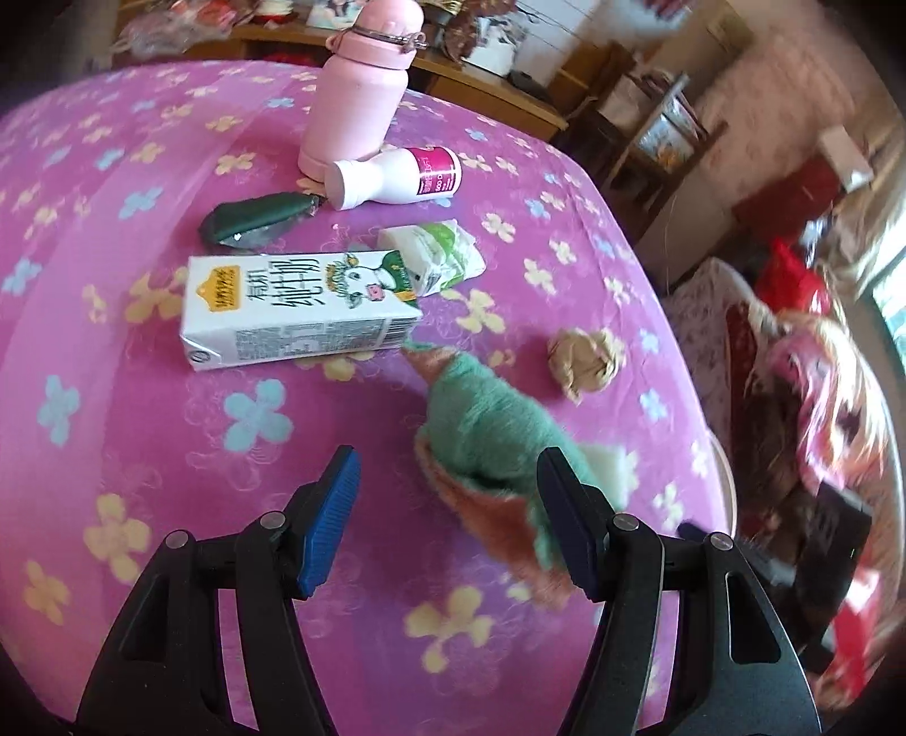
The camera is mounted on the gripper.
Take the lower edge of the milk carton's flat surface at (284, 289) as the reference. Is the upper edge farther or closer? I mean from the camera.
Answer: farther
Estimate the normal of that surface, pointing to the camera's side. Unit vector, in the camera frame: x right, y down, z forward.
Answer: (0.45, -0.40, -0.80)
